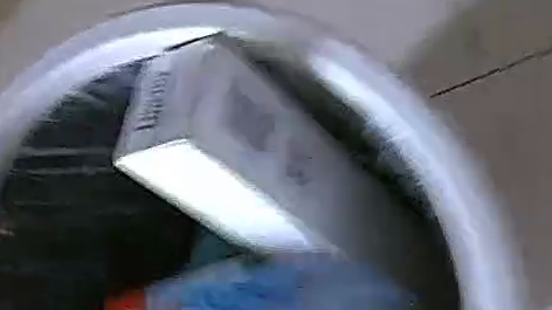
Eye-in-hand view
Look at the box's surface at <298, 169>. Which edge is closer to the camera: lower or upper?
lower
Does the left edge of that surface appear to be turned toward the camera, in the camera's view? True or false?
true
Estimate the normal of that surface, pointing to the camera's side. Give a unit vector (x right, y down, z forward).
x=0.77, y=-0.15, z=-0.62
